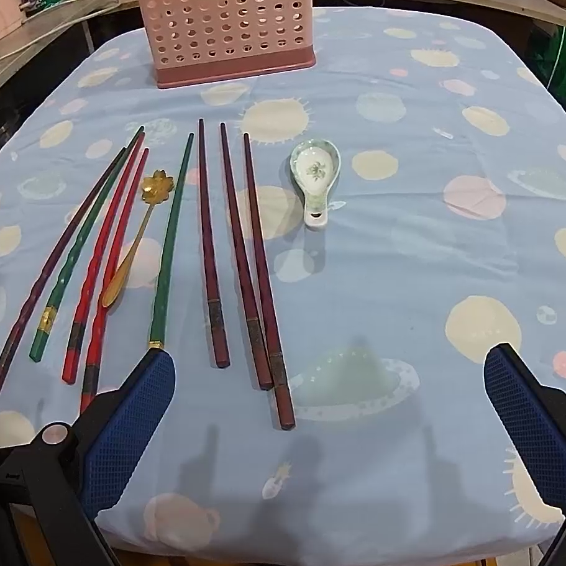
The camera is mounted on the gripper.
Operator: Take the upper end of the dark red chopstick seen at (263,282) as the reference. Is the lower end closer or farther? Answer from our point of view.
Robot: Closer.
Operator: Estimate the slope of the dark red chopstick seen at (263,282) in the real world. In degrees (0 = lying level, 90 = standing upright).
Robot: 0°.
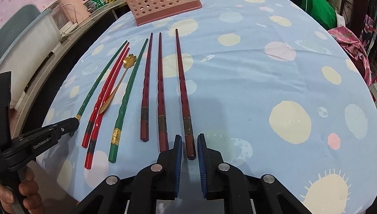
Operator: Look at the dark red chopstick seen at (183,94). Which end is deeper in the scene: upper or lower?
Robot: The upper end.
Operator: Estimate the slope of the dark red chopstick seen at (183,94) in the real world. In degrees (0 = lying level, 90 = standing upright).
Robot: 0°.
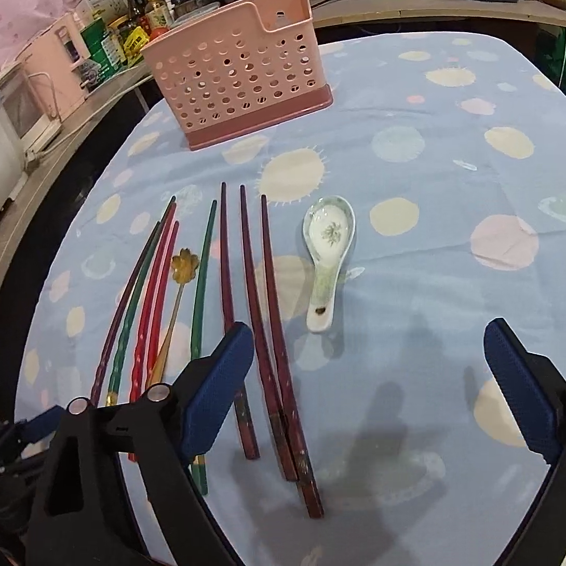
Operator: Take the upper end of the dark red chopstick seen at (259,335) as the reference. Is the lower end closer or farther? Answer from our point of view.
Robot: Closer.
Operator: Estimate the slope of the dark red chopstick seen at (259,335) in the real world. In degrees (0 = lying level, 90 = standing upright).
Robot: 1°.
